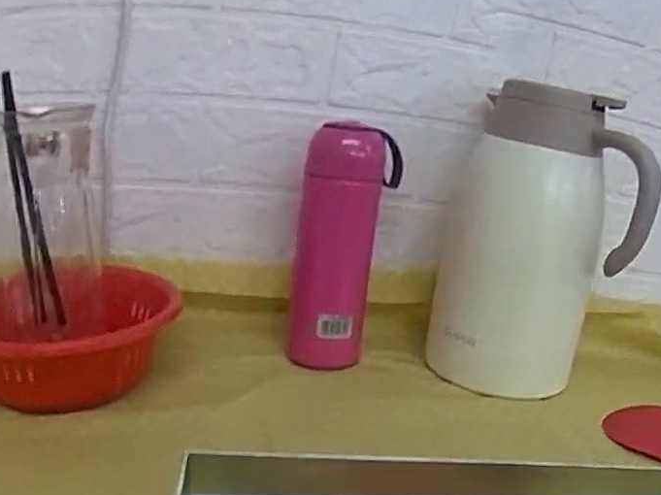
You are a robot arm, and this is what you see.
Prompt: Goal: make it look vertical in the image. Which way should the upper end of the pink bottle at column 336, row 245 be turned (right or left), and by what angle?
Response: turn it left by 7 degrees

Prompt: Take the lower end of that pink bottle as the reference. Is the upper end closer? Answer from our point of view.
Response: yes

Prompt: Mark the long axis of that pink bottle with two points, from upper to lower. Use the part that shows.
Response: column 353, row 122 and column 321, row 369

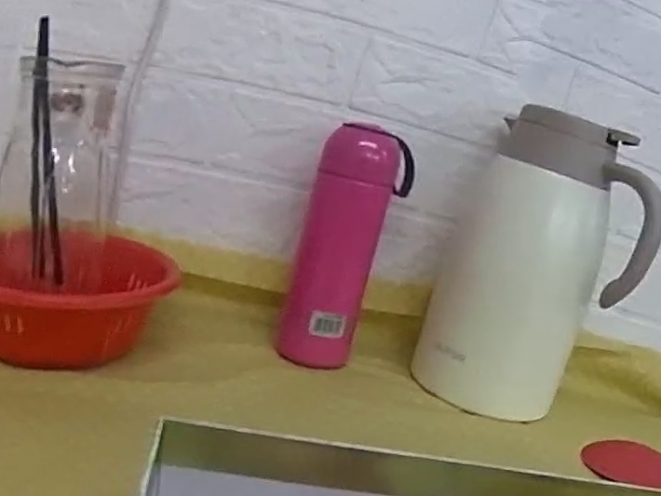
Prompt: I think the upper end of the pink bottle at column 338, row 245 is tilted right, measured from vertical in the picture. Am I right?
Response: yes

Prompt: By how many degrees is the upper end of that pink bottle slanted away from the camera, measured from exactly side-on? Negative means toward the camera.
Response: -7

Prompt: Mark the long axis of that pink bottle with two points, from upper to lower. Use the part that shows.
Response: column 370, row 125 and column 310, row 368

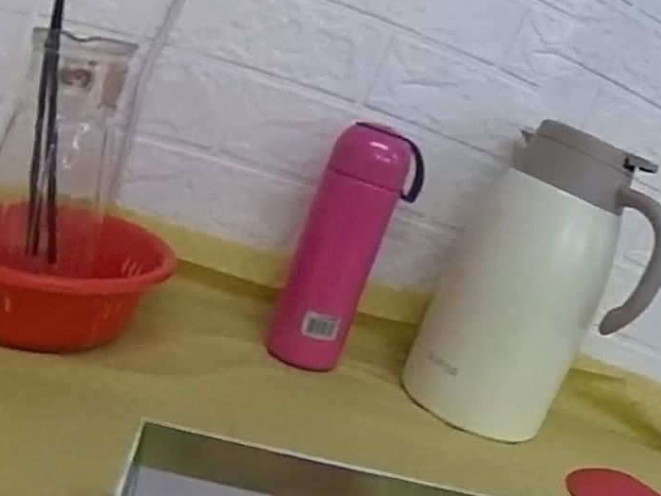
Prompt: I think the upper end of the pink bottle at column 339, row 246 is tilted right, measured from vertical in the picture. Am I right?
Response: yes

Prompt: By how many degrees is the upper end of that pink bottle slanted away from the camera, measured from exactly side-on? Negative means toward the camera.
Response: -8

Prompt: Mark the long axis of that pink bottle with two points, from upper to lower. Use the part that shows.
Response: column 390, row 129 and column 292, row 365

